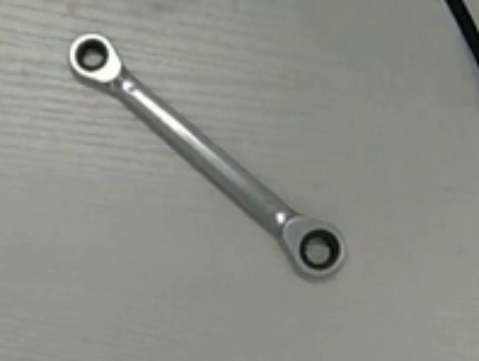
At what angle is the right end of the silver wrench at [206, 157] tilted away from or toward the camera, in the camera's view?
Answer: 5 degrees toward the camera
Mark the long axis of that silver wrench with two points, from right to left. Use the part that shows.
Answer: [337, 270] and [73, 43]
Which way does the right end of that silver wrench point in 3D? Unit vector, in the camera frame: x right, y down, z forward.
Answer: [0.76, 0.65, -0.04]
